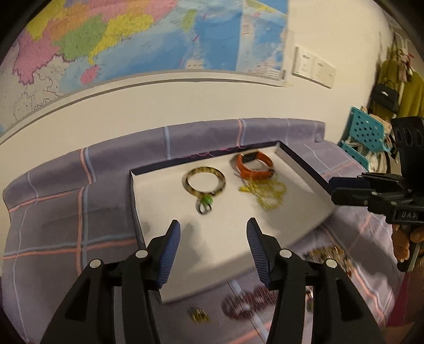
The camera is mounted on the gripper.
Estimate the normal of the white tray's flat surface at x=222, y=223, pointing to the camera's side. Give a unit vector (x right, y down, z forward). (0.09, -0.75, -0.66)
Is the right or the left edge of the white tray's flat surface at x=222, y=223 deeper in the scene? Right.
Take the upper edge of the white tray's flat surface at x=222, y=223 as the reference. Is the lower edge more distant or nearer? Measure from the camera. Nearer.
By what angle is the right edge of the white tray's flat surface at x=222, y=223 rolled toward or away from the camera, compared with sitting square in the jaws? Away by 4°.
